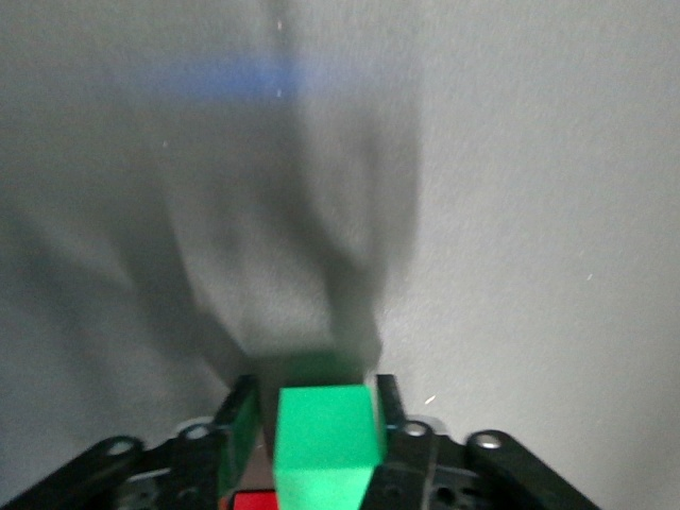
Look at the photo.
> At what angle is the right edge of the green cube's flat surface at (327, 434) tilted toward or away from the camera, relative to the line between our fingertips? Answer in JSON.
{"direction": "away", "degrees": 1}
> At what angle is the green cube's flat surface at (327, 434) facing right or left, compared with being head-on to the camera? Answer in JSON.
{"direction": "left", "degrees": 1}
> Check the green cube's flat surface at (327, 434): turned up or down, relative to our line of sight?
Up.
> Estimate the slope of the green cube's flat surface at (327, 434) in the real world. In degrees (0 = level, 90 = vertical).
88 degrees.
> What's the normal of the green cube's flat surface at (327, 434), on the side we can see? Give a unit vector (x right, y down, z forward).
[0.00, -0.86, -0.51]
